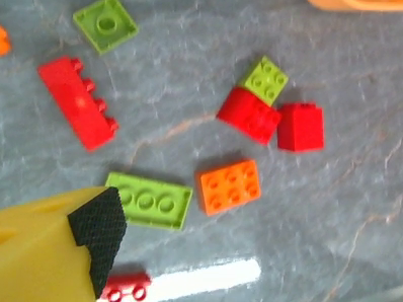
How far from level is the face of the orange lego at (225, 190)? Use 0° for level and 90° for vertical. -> 3 deg
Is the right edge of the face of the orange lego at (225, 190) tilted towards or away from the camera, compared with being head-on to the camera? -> away
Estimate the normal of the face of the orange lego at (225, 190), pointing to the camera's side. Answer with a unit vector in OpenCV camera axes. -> x=0.28, y=0.07, z=-0.96
